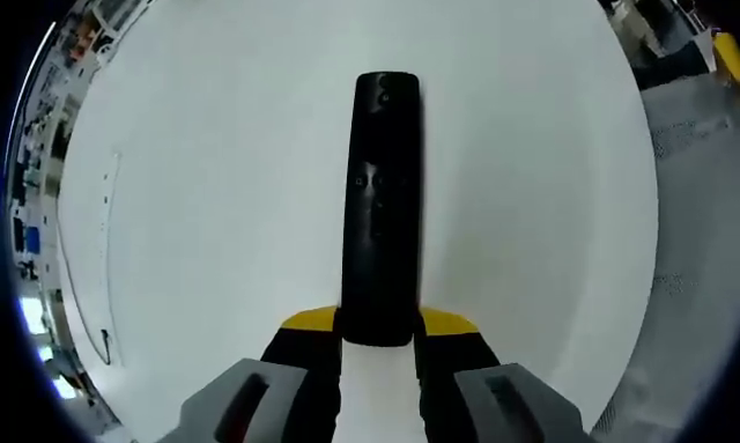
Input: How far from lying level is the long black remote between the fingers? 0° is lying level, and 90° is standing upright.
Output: 1°
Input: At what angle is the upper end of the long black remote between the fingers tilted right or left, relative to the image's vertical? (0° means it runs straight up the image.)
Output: 2° right
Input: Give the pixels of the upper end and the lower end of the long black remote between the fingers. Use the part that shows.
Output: (388, 71) and (378, 345)
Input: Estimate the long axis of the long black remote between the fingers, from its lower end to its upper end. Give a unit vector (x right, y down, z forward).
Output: x=0.04, y=-1.00, z=0.01
